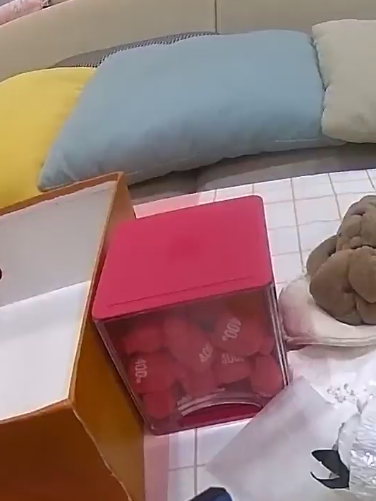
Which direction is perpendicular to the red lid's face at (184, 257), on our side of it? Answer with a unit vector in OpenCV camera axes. [-0.23, -0.81, -0.53]
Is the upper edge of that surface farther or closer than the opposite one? farther
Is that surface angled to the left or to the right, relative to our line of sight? left
